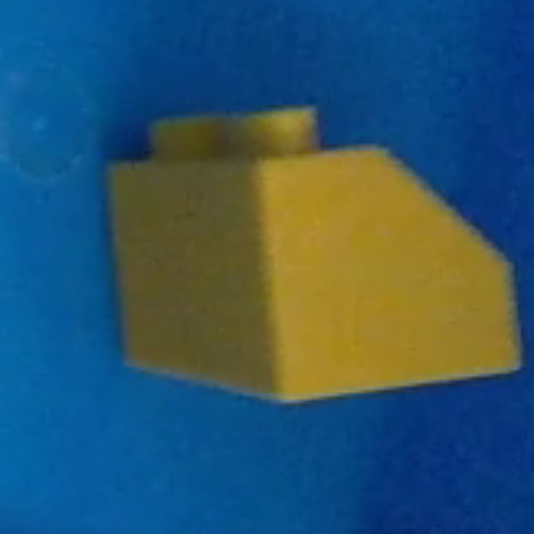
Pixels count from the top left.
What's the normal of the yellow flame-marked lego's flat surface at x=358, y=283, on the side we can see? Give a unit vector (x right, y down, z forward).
x=0.60, y=0.06, z=-0.80
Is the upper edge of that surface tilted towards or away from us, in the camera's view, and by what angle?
Towards by 5°.
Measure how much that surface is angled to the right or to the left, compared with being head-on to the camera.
Right by 40°.
